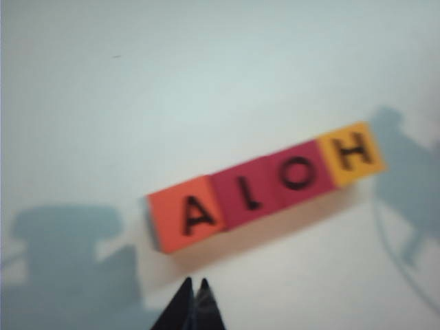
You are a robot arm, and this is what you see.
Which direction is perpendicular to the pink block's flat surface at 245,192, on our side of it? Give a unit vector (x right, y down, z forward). [0.09, -0.19, -0.98]
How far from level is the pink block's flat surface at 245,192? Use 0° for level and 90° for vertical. 1°.
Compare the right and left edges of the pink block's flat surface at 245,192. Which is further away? The right edge.
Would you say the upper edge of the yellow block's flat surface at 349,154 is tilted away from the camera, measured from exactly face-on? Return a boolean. True
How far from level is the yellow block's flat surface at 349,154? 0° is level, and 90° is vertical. 4°.
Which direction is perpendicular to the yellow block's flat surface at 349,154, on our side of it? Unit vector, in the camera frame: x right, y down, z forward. [0.03, -0.23, -0.97]
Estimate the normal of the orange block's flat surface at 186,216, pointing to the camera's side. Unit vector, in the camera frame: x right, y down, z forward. [0.07, -0.22, -0.97]
